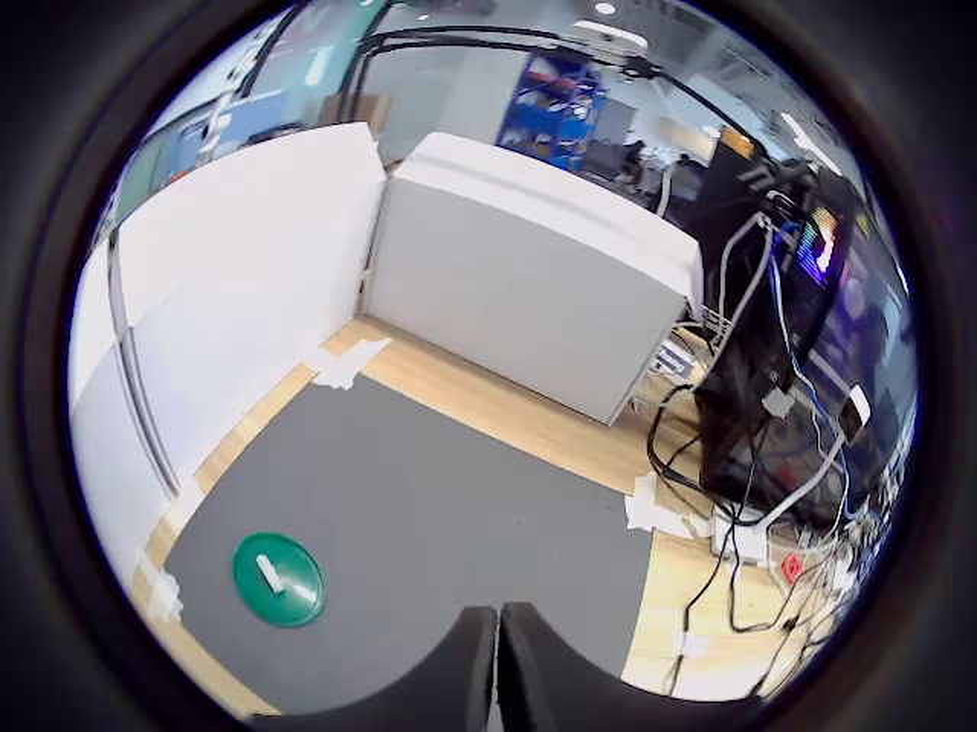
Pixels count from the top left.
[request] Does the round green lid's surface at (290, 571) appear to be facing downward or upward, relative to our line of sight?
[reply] Upward.
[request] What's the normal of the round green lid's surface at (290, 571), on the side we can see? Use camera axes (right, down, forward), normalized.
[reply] (0.25, -0.76, -0.60)
